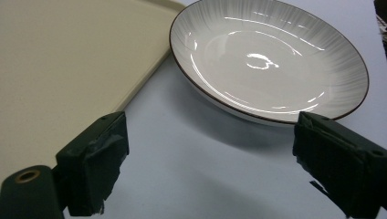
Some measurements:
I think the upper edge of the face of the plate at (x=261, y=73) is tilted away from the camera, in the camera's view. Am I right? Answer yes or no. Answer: Yes
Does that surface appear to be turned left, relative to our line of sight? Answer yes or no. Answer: No
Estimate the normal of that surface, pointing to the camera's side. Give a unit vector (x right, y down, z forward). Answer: x=0.07, y=-0.54, z=-0.84
